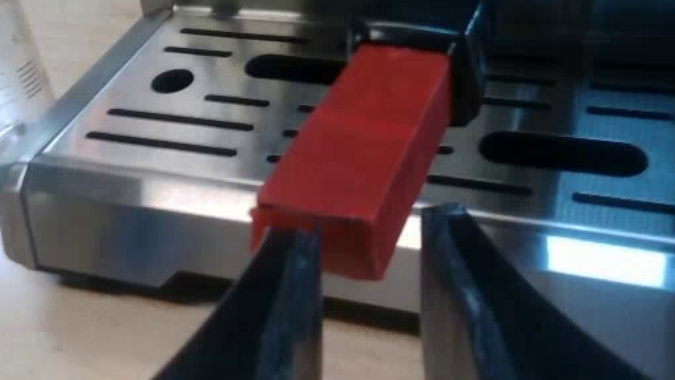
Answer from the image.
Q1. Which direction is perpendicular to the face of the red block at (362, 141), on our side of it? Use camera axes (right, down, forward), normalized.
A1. x=-0.14, y=-0.72, z=-0.68

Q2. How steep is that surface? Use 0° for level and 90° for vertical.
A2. 0°.

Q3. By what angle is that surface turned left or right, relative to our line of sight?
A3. Left by 11°.

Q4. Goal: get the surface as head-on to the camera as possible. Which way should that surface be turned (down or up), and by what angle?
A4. Turn it down by 50°.

